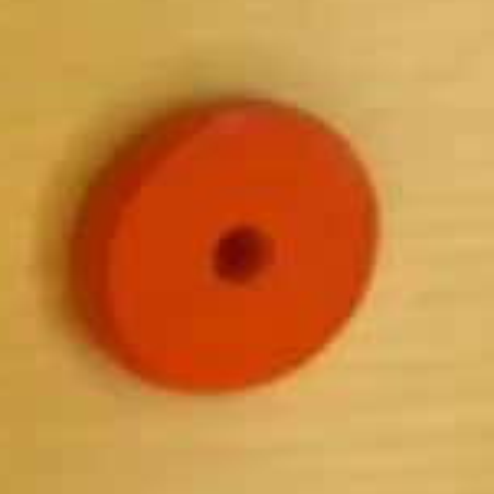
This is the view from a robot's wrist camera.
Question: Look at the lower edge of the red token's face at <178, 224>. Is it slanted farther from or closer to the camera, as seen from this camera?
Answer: farther

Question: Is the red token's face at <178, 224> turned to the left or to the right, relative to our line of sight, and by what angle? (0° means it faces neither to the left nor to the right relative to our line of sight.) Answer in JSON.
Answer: {"direction": "right", "degrees": 23}

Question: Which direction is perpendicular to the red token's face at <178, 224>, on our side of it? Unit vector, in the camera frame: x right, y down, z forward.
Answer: [0.40, 0.19, -0.90]

